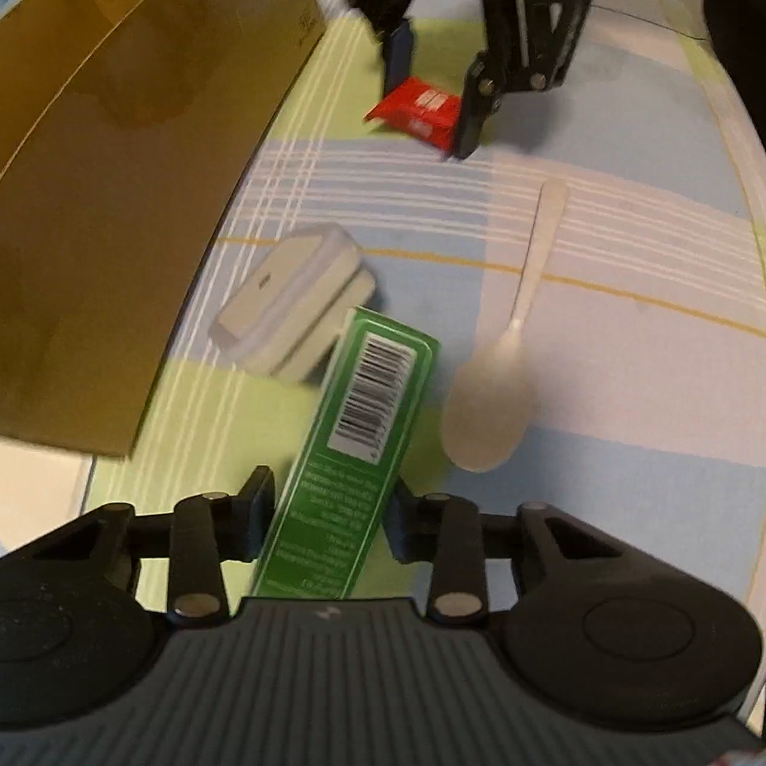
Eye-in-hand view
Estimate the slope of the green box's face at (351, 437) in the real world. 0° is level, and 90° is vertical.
17 degrees
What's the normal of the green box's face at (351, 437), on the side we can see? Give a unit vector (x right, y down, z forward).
[0.18, -0.17, -0.97]
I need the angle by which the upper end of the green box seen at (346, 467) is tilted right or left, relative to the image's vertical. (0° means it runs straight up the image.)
right by 20 degrees
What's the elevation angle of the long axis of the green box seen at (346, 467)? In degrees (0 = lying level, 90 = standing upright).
1 degree
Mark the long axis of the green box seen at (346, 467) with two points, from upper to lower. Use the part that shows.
(397, 321) and (291, 610)
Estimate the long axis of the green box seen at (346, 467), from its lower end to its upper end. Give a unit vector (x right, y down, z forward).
[0.32, -0.92, 0.21]
